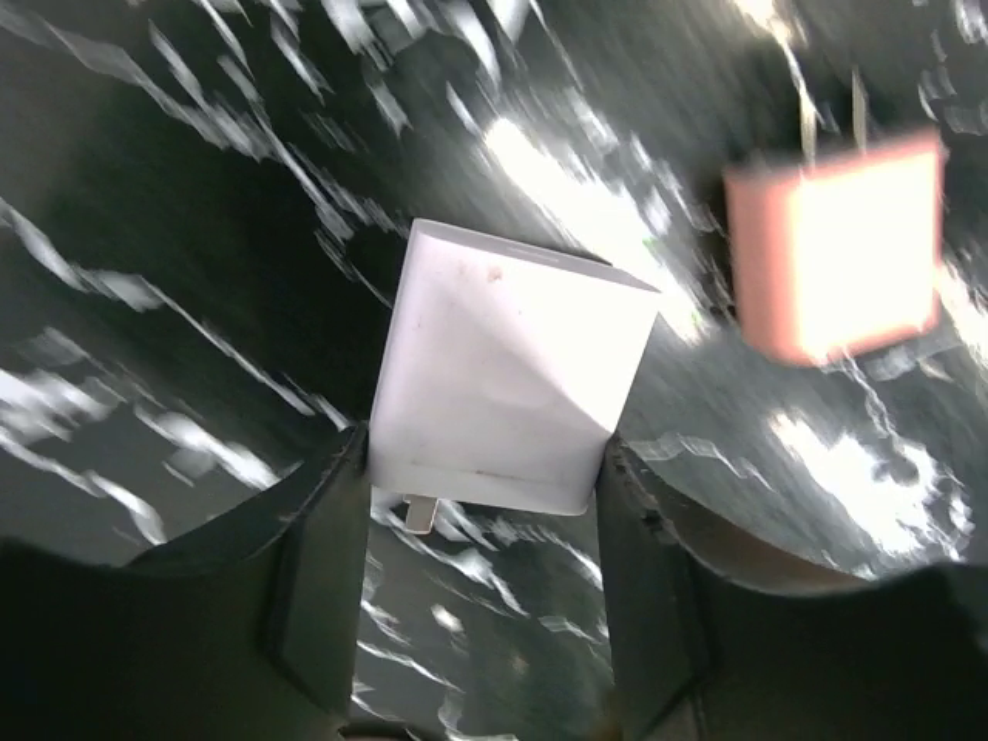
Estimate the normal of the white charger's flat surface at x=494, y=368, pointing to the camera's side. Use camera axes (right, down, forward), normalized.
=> (0.14, 0.33, -0.93)
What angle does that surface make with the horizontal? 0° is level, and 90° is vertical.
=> 2 degrees
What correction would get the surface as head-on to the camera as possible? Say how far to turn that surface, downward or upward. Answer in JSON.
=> {"turn": "up", "degrees": 19}
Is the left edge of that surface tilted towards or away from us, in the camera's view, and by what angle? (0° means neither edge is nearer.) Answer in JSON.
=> {"direction": "towards", "degrees": 8}
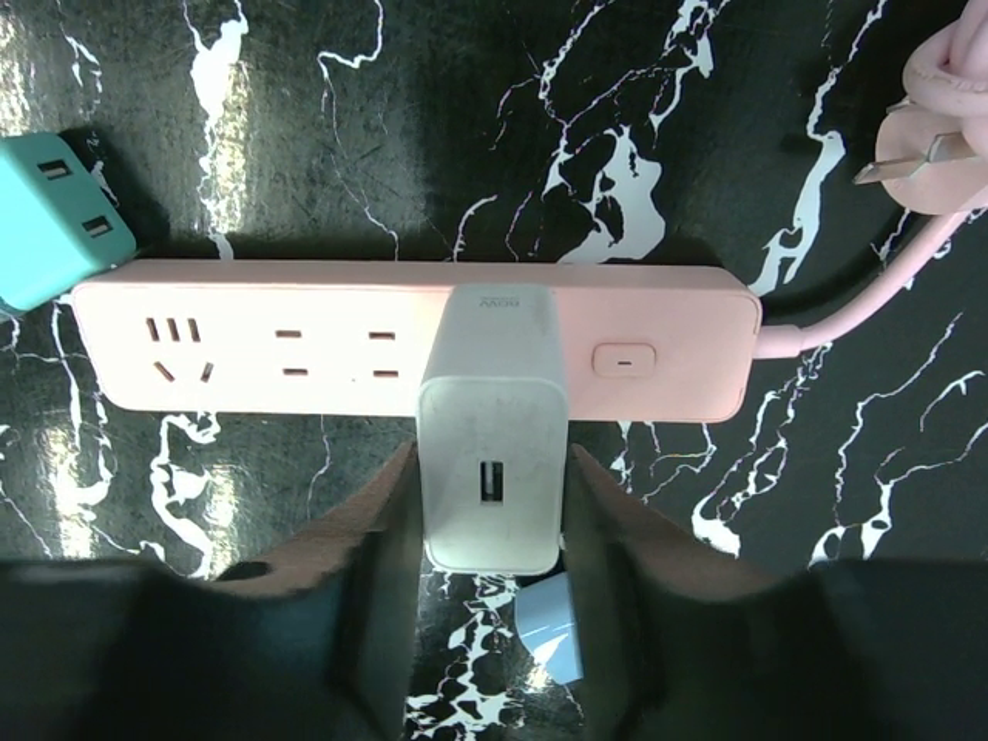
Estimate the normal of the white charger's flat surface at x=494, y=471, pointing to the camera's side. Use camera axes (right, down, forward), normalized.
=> (-0.05, 0.42, -0.90)
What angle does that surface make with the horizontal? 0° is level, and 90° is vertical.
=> 3 degrees
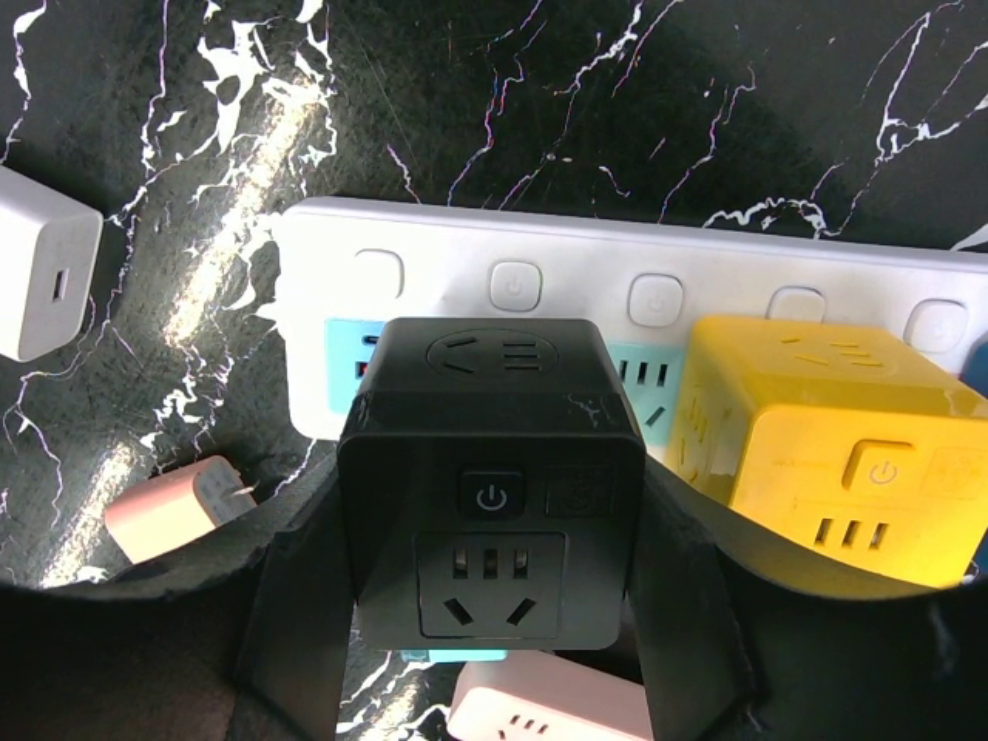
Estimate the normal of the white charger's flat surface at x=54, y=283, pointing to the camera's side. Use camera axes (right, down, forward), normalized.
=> (0.90, 0.43, 0.10)
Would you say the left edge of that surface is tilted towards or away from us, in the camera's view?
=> Towards
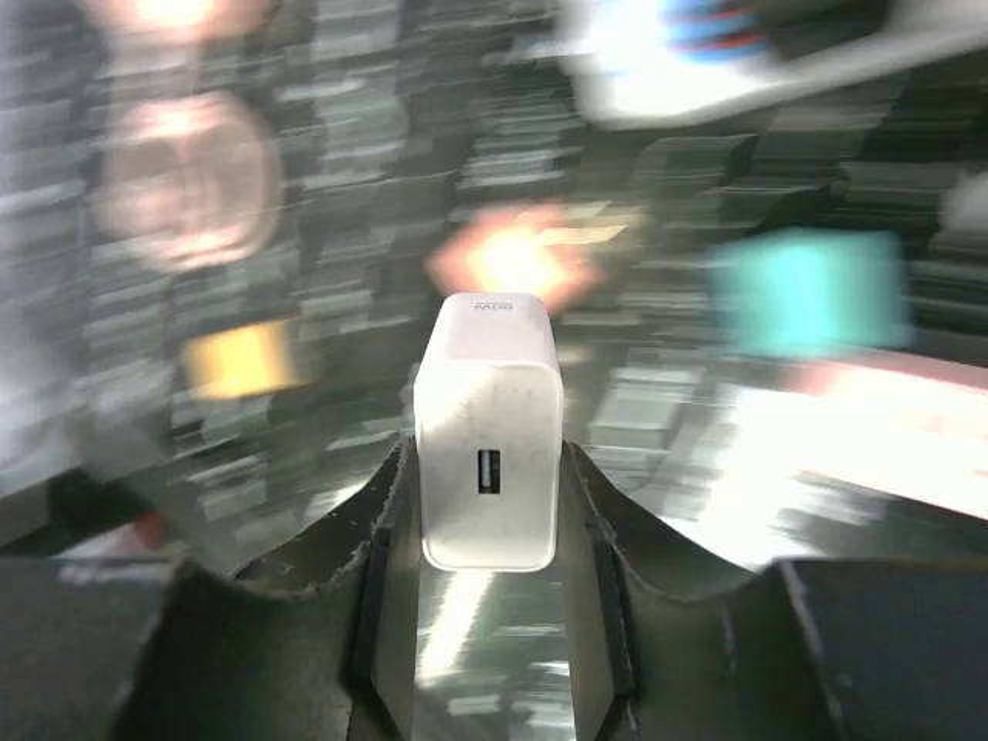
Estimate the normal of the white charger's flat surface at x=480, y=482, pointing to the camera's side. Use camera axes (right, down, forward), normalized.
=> (-0.03, 0.33, -0.94)
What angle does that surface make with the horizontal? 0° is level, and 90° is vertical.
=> 27 degrees
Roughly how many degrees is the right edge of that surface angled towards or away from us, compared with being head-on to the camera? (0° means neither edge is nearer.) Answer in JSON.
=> {"direction": "towards", "degrees": 3}
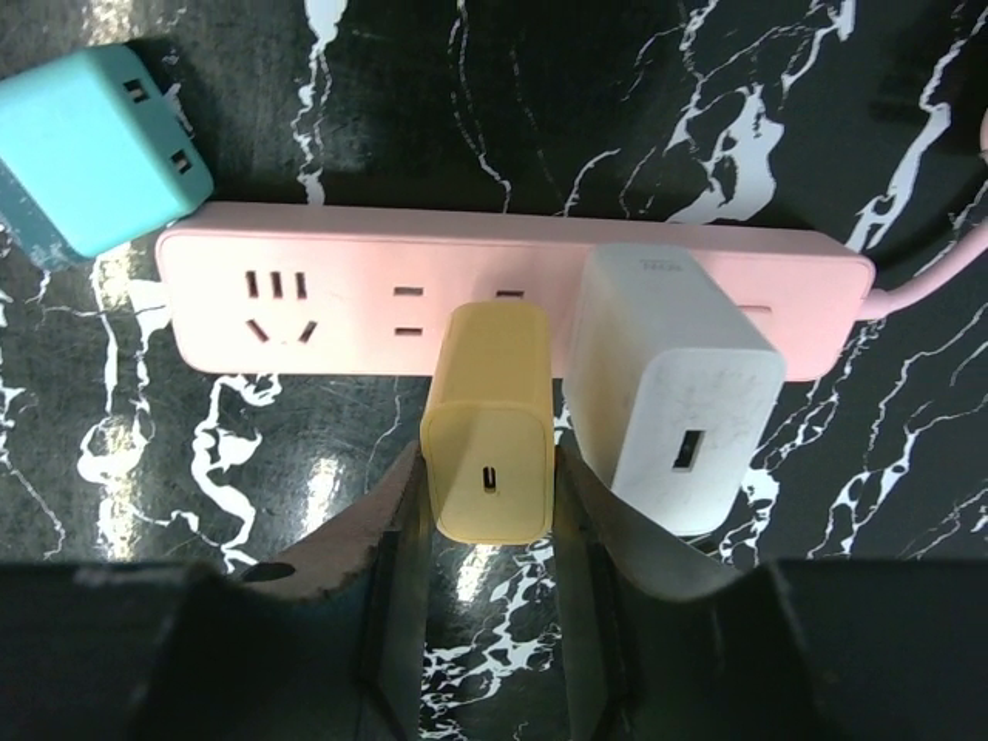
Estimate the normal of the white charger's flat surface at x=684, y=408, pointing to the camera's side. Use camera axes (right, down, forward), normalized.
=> (0.10, 0.54, -0.83)
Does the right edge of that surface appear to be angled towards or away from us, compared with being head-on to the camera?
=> Away
